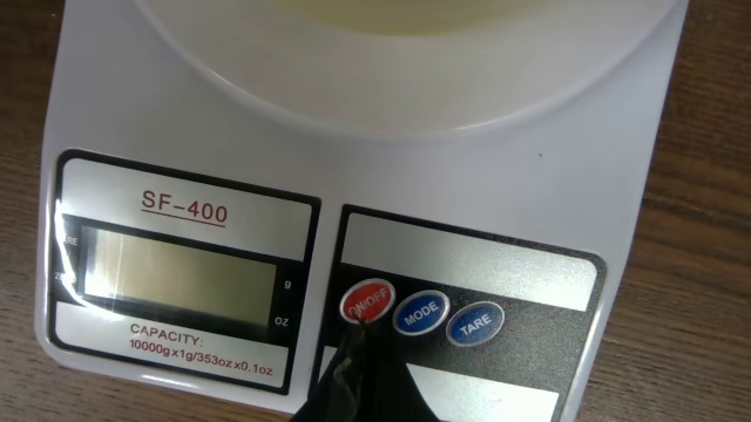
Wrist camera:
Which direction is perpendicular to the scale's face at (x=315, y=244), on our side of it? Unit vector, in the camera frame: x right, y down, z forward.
[-0.04, 0.14, -0.99]
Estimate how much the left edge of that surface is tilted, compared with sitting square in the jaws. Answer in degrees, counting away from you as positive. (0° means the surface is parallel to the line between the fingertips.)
2
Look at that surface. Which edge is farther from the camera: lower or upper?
Lower.
